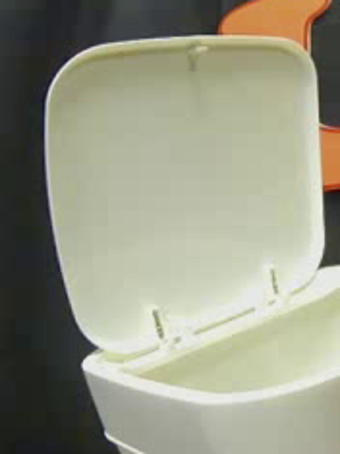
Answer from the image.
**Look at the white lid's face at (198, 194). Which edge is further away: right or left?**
The right edge.

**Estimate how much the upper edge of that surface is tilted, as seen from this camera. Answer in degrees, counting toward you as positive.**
-3

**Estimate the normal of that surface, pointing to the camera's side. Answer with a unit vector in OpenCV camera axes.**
x=0.49, y=-0.02, z=-0.87

